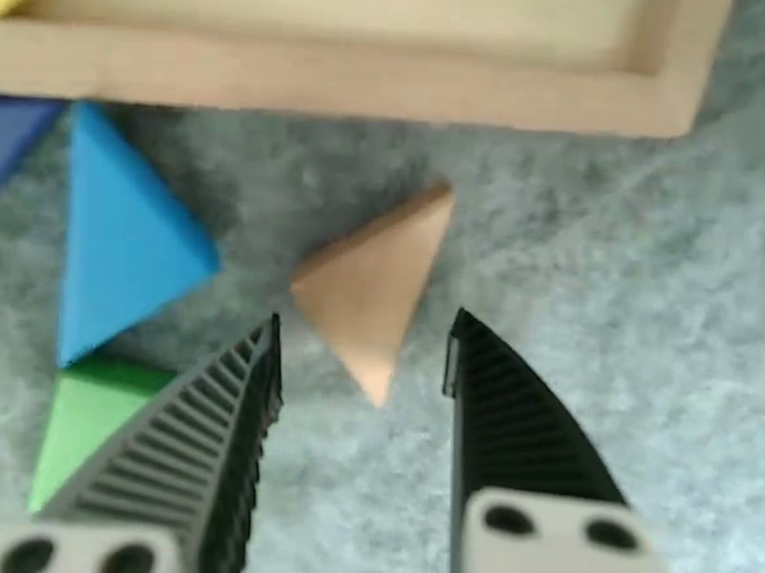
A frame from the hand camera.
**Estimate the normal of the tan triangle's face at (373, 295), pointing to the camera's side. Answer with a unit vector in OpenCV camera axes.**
[0.30, 0.47, -0.83]

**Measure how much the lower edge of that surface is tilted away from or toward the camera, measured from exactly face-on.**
Away from the camera by 30 degrees.

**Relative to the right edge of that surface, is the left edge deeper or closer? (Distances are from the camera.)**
Closer.

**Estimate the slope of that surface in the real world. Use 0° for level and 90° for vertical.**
2 degrees.

